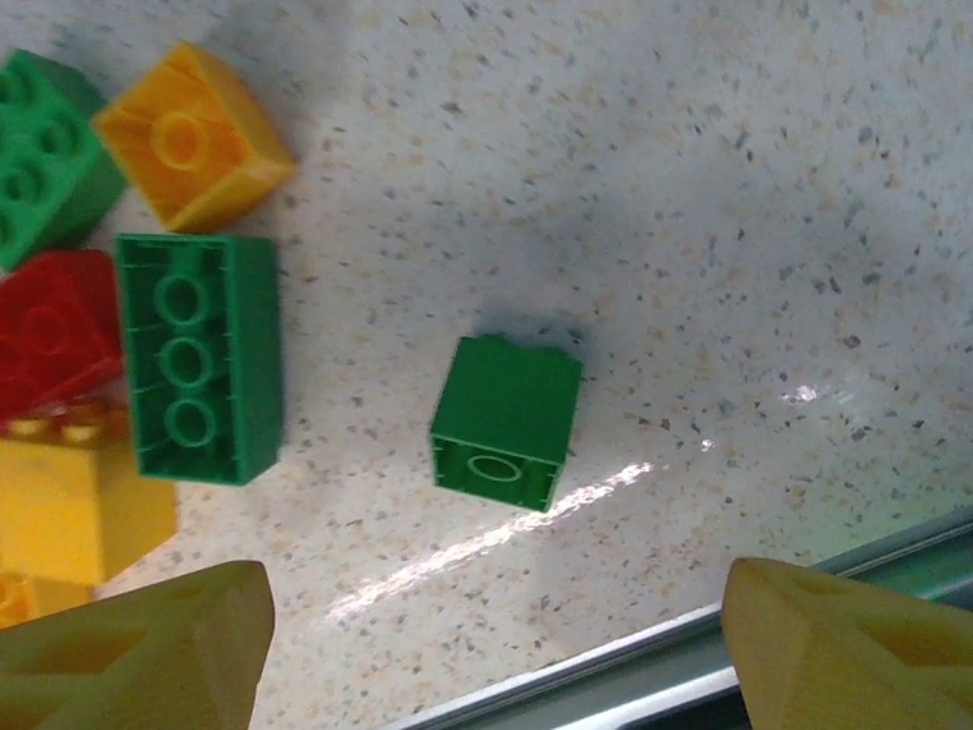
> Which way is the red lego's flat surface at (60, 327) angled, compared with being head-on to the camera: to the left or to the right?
Left
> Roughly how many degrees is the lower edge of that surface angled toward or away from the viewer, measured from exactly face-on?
Away by 7°
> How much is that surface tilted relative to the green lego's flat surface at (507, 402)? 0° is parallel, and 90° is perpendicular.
43°
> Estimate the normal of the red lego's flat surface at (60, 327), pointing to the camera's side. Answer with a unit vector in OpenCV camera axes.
[-0.12, 0.14, -0.98]
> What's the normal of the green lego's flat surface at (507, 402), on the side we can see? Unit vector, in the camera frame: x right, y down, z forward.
[0.03, -0.56, -0.83]
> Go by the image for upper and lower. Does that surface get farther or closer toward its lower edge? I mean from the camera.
Closer
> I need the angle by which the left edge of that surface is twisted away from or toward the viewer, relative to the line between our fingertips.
Toward by 3°
